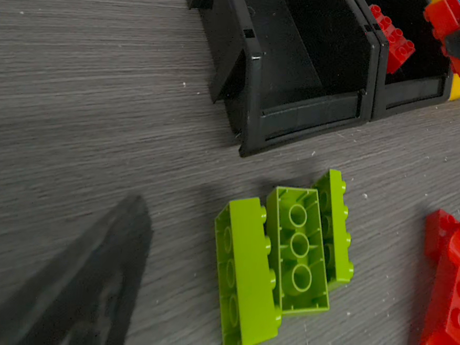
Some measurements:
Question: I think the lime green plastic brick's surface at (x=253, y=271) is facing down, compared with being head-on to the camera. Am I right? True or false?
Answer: false

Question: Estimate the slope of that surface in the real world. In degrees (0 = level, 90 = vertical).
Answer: 3 deg

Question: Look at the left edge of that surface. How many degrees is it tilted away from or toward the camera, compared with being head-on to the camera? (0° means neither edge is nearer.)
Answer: 18 deg toward

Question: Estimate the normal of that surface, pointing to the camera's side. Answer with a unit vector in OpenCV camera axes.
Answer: (0.26, -0.37, -0.89)

